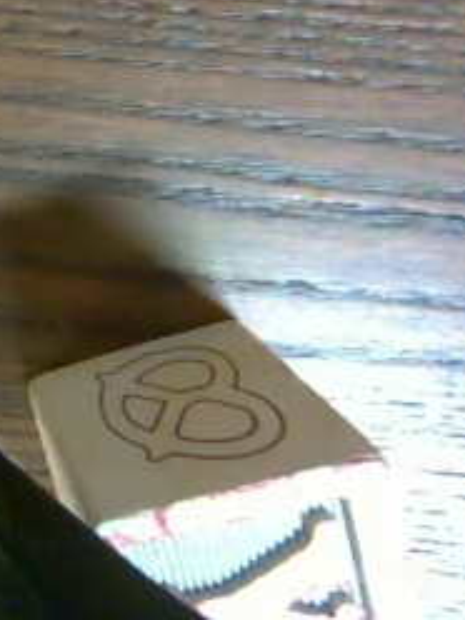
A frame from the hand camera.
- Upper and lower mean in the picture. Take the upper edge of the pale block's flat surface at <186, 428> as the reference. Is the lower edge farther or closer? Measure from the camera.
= Closer.
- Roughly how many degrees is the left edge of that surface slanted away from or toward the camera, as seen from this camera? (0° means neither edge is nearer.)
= 6° away.
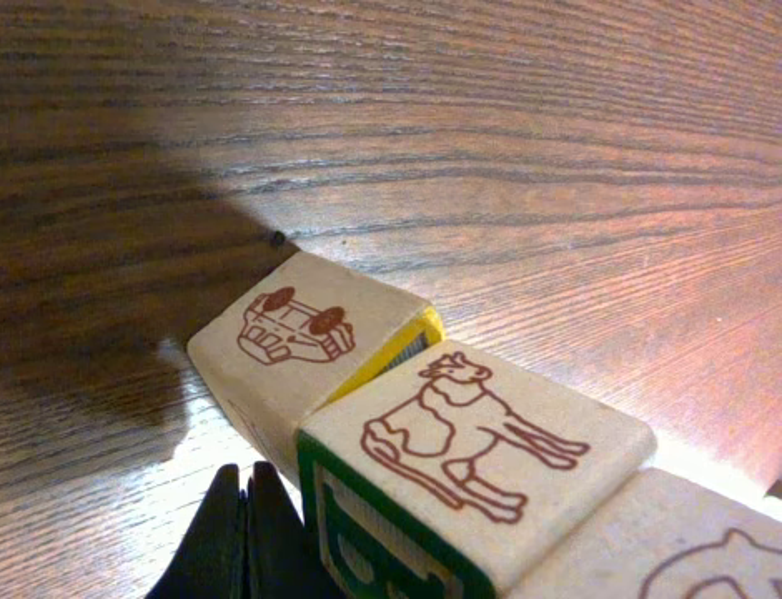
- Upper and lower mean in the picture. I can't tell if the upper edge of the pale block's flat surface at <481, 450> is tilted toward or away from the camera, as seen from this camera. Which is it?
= Away.
